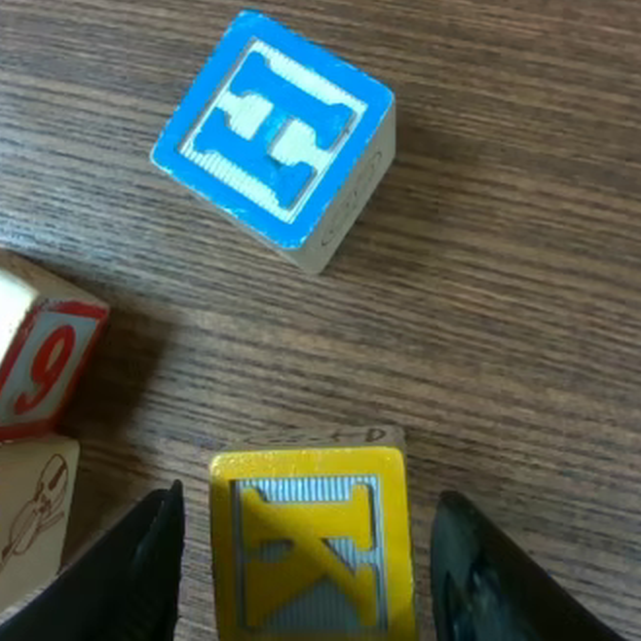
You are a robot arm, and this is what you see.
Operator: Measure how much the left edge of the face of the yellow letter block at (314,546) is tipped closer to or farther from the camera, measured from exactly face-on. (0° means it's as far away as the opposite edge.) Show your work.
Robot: Normal (right, down, forward): (-0.05, 0.00, -1.00)
Result: Farther by 4 degrees.
